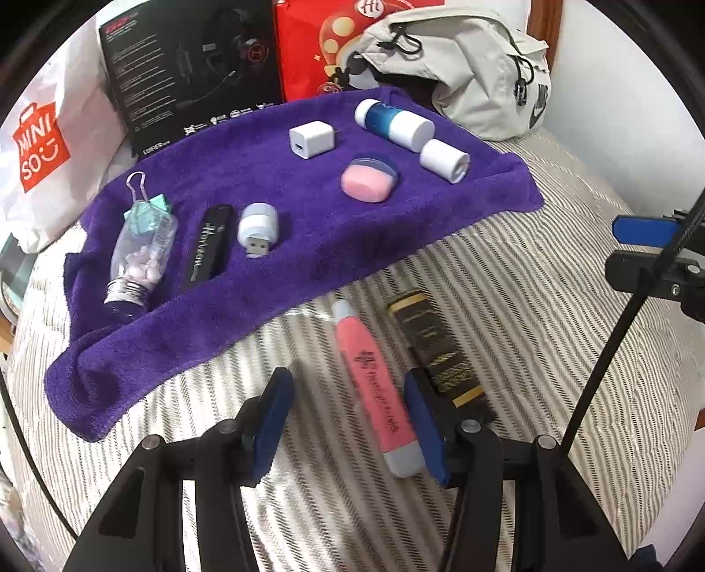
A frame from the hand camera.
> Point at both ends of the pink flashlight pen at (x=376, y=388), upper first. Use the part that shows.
(x=339, y=300) and (x=413, y=475)
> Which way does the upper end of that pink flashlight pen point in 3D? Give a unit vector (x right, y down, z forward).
[-0.36, -0.78, 0.51]
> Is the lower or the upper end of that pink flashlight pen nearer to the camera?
lower
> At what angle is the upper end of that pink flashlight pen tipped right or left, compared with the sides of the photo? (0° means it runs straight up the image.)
left by 23°
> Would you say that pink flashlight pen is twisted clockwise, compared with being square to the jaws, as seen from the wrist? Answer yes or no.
no
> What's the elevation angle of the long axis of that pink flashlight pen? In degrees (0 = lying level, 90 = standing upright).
0°
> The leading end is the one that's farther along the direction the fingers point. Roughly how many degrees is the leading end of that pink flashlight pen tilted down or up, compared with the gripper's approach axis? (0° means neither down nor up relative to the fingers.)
up by 45°
